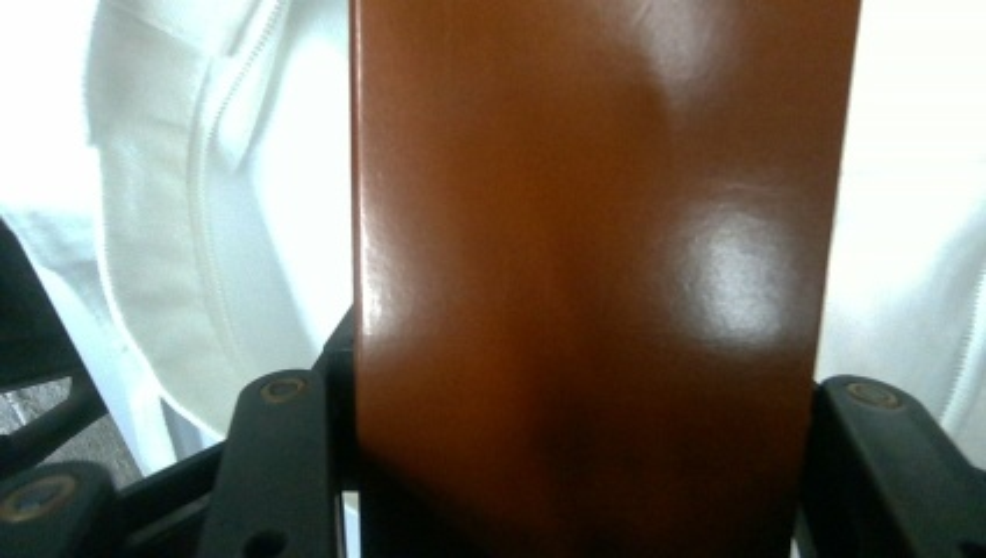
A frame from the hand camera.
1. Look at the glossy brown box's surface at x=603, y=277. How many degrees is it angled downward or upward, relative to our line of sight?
Down by 9°.
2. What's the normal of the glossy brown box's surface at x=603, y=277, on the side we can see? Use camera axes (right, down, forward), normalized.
[-0.04, 0.15, -0.99]
